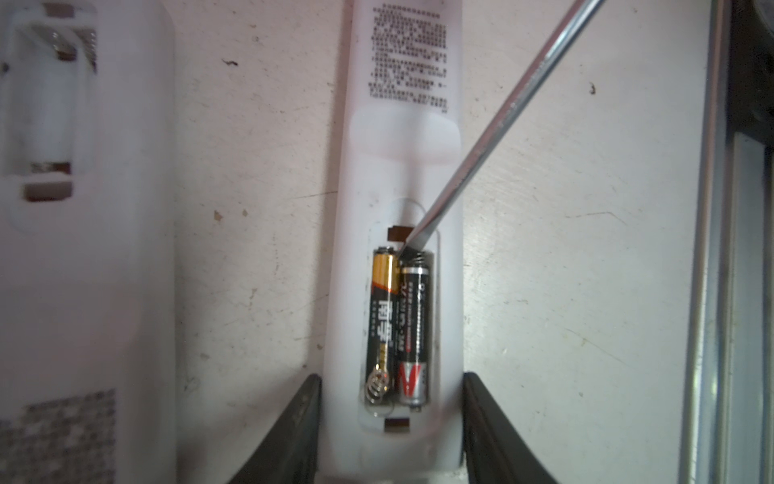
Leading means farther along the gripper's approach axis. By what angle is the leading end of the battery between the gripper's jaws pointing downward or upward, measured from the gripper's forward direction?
54° upward
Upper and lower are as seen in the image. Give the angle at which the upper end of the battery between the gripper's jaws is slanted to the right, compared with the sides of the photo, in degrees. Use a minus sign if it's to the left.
4
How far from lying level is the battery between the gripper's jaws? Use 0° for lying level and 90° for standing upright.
1°
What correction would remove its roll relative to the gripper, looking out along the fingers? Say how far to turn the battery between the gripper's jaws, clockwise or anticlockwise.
Turn it 5° anticlockwise
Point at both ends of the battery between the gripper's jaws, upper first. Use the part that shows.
(x=387, y=247) and (x=377, y=404)
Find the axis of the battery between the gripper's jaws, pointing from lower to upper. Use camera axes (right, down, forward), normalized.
x=0.07, y=-0.99, z=0.15
